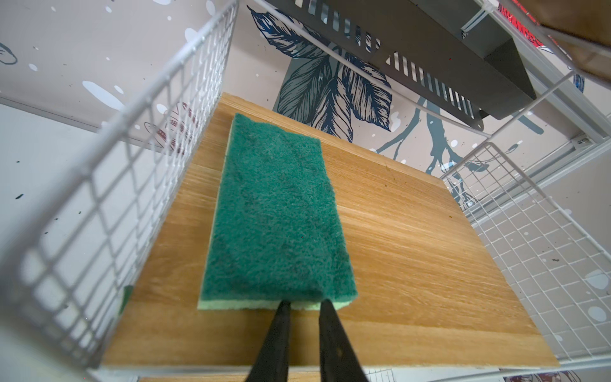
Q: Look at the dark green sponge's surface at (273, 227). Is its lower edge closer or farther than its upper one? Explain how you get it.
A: Normal (right, down, forward): x=0.37, y=-0.61, z=-0.70
Result: Closer.
